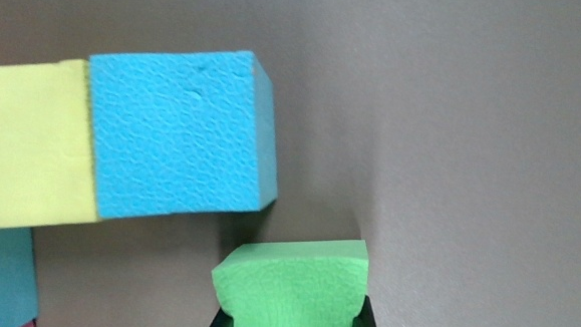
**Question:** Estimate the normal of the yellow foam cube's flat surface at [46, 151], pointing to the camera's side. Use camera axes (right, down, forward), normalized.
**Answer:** x=-0.07, y=-0.02, z=-1.00

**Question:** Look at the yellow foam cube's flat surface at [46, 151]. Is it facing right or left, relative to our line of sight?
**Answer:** left

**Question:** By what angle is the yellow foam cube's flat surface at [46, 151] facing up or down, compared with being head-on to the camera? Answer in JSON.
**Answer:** {"direction": "up", "degrees": 3}

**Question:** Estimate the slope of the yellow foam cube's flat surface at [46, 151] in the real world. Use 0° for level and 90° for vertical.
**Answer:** 0 degrees

